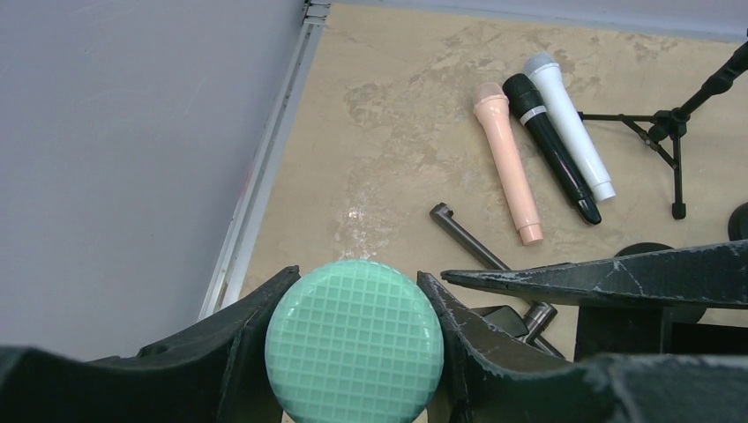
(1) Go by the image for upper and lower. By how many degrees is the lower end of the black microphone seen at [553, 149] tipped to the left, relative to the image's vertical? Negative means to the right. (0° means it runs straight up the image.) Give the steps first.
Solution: Ends: lower [595, 224]; upper [511, 76]
Result: -29
